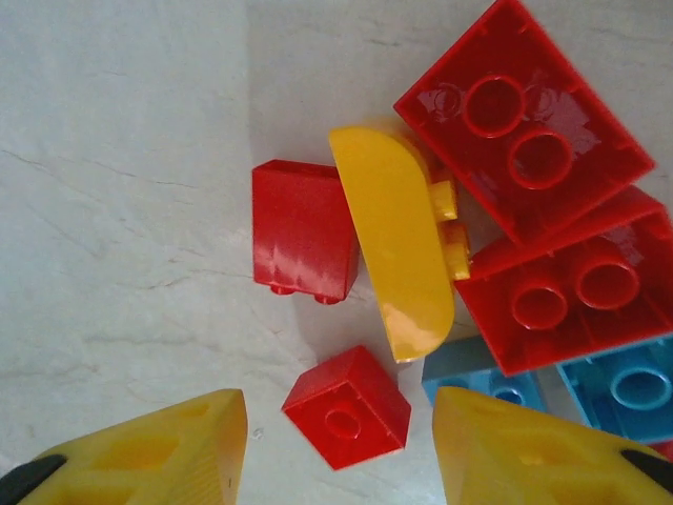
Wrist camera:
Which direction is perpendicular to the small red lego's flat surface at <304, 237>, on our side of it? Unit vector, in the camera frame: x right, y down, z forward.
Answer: [-0.30, 0.38, -0.87]
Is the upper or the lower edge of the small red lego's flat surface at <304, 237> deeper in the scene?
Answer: lower
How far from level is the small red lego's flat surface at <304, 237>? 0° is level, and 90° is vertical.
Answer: 1 degree
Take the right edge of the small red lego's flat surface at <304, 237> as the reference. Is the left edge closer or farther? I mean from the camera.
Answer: farther
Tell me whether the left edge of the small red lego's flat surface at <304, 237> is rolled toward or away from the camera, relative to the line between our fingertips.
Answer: away
